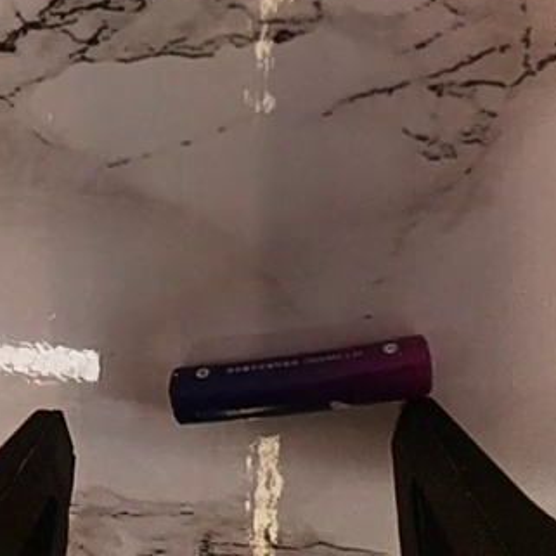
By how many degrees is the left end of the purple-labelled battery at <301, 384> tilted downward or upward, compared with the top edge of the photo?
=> 8 deg downward
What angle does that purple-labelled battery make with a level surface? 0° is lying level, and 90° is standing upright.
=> 1 deg
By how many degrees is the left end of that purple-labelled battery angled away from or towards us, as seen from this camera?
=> 6 deg away from us
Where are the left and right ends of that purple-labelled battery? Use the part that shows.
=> <170, 398> and <431, 362>
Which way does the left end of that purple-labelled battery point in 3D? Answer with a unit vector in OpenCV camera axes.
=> [-0.98, 0.15, 0.12]
